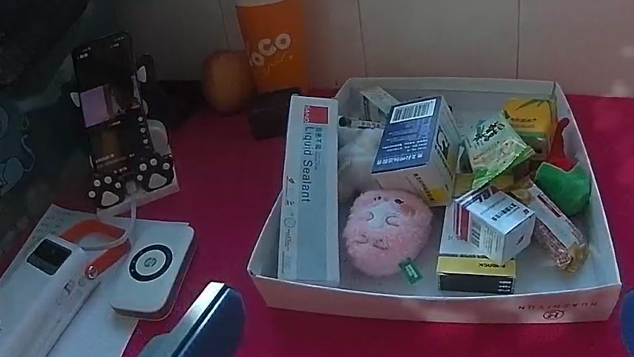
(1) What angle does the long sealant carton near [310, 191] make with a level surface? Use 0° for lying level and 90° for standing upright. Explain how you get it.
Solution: Ends: upper [316, 96]; lower [308, 285]
Axis, lower to upper (right, down, forward): [0.03, -0.83, 0.56]
Up: [-0.18, -0.79, -0.58]
Result: 19 degrees
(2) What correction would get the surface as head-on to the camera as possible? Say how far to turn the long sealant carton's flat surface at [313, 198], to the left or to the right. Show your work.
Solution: Normal (right, down, forward): [0.07, -0.56, -0.83]
Result: turn it left by 4 degrees
